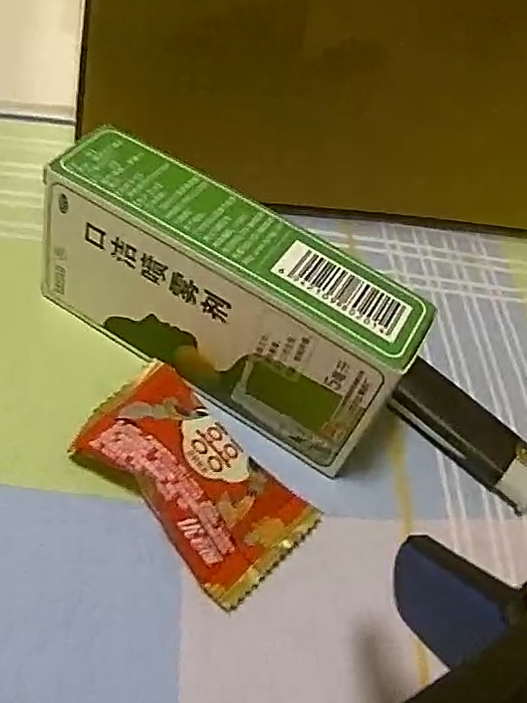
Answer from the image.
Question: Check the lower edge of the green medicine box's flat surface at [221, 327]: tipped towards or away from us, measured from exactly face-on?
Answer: away

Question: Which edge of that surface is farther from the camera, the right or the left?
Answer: left

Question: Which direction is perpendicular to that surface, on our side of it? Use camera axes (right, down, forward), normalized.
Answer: x=-0.48, y=0.59, z=-0.66

